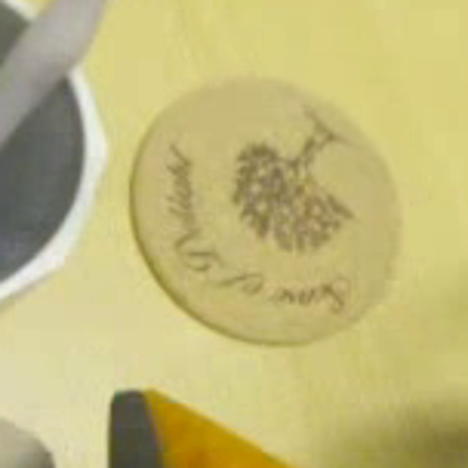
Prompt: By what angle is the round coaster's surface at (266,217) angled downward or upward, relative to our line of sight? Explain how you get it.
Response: Normal (right, down, forward): (0.42, -0.30, -0.86)
Result: Up by 21°.

